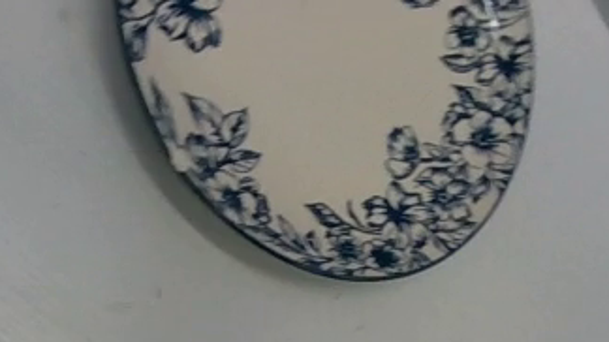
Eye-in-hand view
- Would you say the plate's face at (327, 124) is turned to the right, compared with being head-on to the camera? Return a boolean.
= True
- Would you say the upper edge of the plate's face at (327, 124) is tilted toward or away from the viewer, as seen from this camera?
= Away from the viewer.
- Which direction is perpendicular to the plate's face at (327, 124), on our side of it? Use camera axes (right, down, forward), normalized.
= [0.51, -0.26, -0.82]
